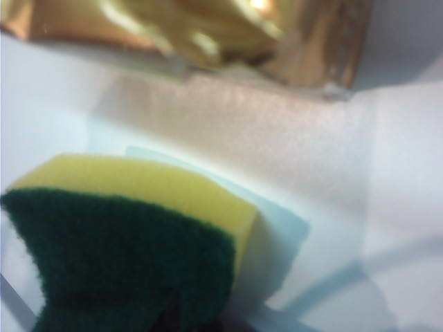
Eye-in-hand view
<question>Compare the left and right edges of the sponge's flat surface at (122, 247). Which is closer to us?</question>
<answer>The right edge.</answer>
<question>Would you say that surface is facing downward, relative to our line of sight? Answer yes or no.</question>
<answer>Yes.</answer>
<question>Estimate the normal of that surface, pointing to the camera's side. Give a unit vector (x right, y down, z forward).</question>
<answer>[-0.19, 0.21, -0.96]</answer>
